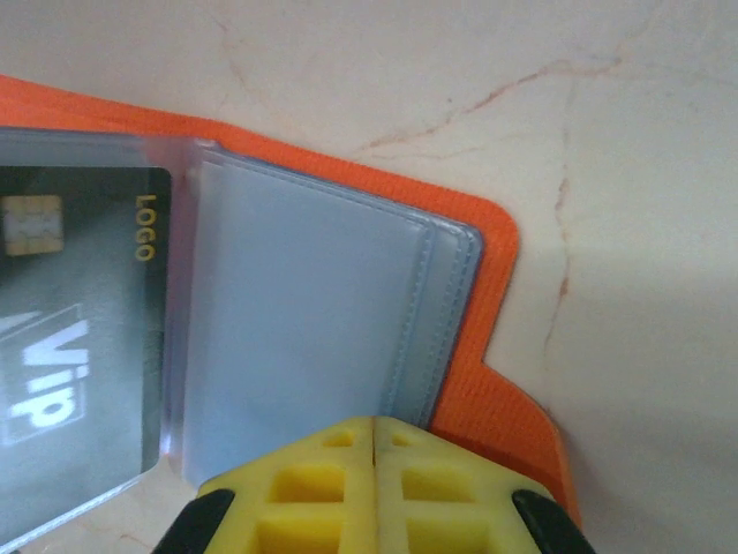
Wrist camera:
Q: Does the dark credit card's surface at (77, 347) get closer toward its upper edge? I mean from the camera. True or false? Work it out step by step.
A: Normal (right, down, forward): x=0.79, y=0.35, z=-0.51
Result: true
